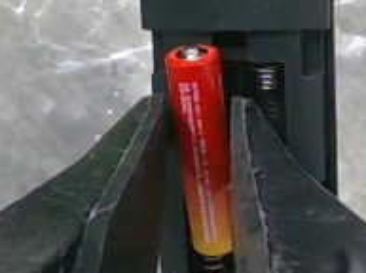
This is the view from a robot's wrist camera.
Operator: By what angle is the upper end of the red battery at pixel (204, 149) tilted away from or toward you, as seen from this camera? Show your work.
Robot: Ends: upper (192, 45); lower (217, 258)
Axis, lower to upper (right, down, forward): (-0.12, -0.91, -0.40)
Result: 25 degrees toward
